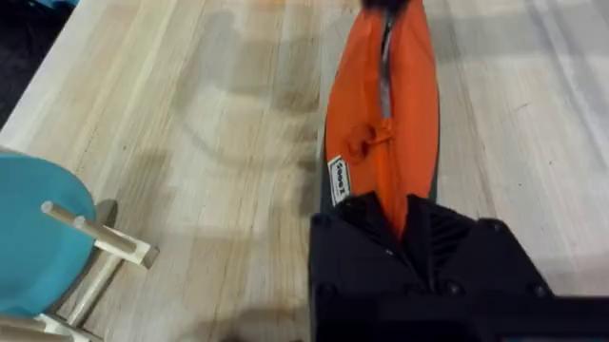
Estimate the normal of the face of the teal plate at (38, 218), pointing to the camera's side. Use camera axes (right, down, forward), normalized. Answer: (0.85, 0.29, -0.43)
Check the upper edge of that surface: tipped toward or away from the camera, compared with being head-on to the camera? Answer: toward
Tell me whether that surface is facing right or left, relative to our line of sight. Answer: right
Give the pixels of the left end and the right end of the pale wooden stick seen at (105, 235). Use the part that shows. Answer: (74, 219) and (135, 250)
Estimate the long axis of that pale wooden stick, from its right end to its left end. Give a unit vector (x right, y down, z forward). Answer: (-0.09, -0.46, -0.88)
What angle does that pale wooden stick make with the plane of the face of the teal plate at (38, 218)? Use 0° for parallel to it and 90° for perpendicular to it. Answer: 9°
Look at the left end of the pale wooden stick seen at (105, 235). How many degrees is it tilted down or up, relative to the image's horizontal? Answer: 26° up
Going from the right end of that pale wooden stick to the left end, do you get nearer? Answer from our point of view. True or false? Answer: true
